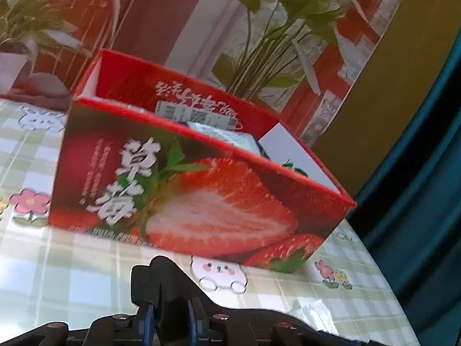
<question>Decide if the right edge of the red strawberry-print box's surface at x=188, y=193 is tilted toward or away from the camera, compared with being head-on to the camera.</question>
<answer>Away from the camera.</answer>
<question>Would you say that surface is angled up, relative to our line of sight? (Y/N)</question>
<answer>N</answer>
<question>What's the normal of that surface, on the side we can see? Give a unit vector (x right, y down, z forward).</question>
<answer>[0.26, 0.54, -0.80]</answer>
